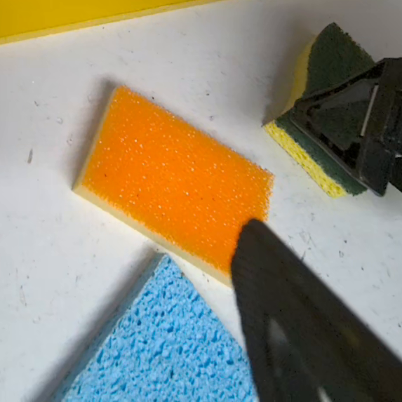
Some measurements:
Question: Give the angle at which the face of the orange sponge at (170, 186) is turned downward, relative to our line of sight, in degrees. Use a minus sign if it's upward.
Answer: -11

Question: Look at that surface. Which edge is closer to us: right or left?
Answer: left

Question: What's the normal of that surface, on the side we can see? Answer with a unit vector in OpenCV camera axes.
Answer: (0.51, -0.16, -0.85)

